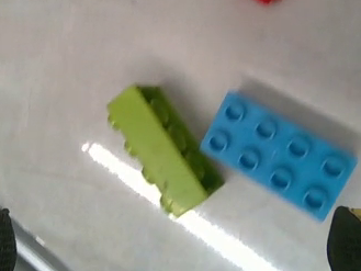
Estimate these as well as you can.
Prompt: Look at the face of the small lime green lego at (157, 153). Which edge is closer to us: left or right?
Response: Right.

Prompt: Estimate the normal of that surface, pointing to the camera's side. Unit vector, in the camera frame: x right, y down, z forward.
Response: [-0.35, 0.11, -0.93]

